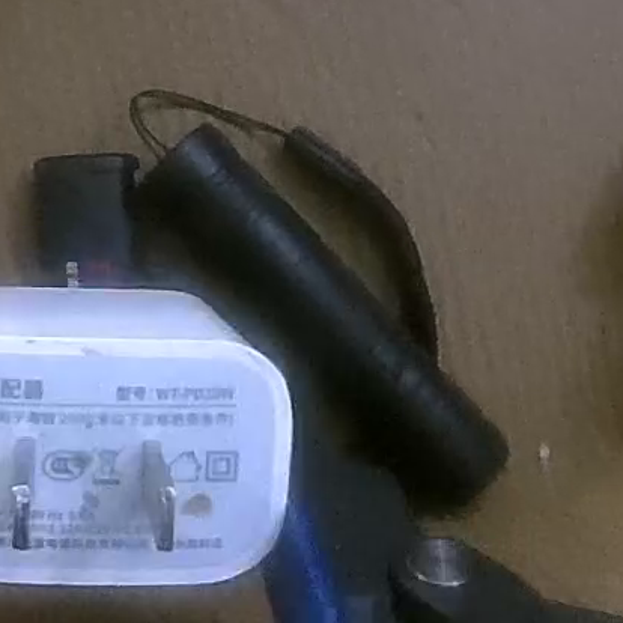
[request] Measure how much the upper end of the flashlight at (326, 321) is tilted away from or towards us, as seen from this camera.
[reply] 9 degrees towards us
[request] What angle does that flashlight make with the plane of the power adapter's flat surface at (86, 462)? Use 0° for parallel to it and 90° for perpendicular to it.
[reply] 3 degrees
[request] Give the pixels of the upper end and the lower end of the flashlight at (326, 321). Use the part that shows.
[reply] (166, 149) and (483, 493)
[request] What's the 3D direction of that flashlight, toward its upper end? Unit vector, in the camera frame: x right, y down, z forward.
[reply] x=-0.68, y=-0.73, z=-0.13
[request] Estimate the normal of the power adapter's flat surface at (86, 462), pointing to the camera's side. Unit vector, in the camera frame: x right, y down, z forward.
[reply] x=0.30, y=-0.04, z=-0.95
